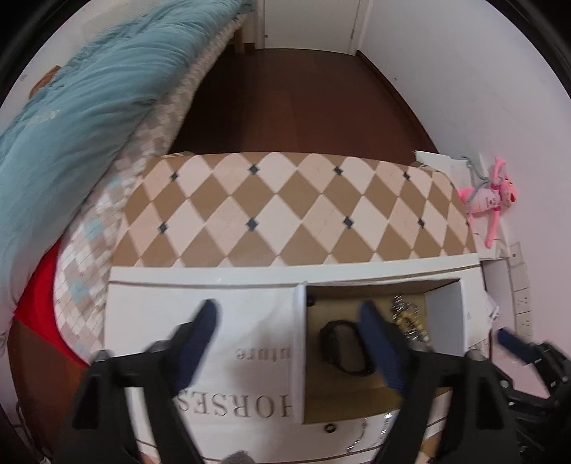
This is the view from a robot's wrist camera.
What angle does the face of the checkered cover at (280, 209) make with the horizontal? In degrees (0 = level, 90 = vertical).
1 degree.
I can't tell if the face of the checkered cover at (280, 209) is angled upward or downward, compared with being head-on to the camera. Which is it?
Up.
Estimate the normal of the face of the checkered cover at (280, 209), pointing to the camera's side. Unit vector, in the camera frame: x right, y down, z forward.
(0.05, -0.39, -0.92)
